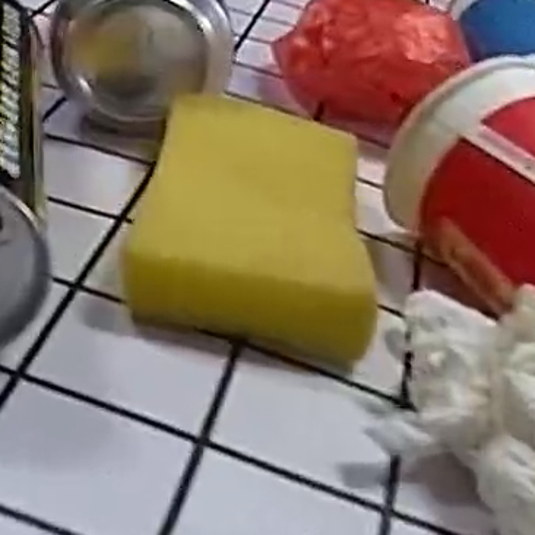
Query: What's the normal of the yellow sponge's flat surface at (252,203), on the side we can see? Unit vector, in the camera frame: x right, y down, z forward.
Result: x=0.24, y=-0.79, z=-0.56
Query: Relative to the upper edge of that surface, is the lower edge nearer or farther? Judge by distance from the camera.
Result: nearer
